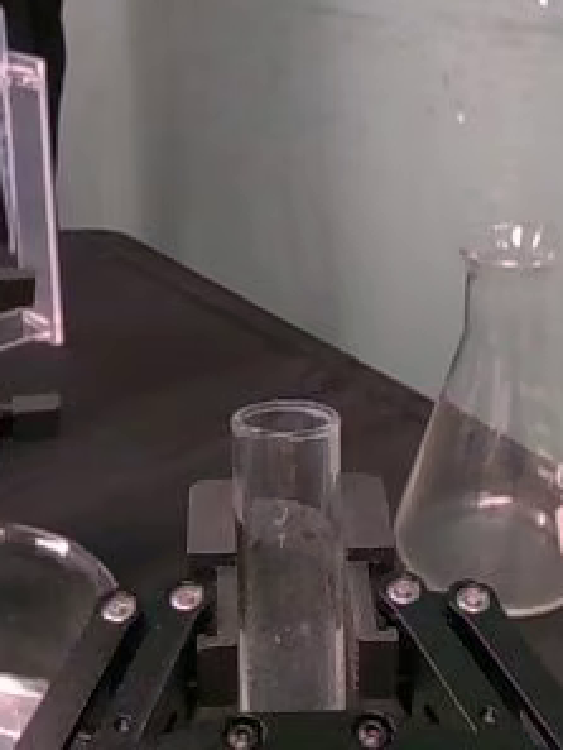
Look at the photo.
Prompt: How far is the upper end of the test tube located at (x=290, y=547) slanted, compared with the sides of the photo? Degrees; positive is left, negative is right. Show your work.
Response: Ends: upper (x=282, y=400); lower (x=299, y=710)
Result: 3

